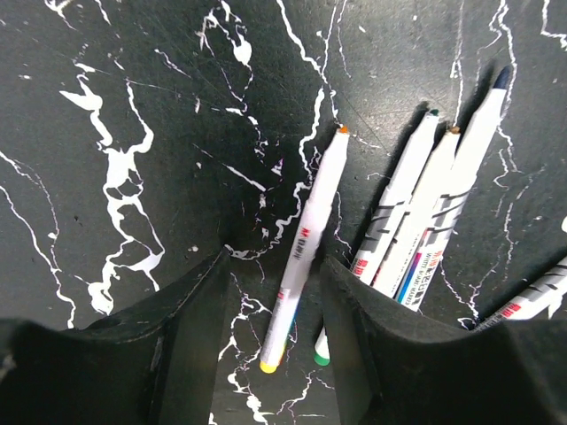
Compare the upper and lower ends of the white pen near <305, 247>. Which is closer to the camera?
upper
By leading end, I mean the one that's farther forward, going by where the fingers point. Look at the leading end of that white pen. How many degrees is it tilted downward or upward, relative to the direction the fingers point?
69° up
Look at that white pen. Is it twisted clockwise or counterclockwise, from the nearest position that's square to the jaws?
CW
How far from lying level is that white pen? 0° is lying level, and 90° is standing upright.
2°
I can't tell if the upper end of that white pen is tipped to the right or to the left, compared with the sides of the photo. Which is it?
right
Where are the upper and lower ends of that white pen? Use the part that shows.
<344, 126> and <264, 372>
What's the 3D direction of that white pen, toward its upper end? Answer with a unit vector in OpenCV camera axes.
[0.23, -0.86, -0.46]
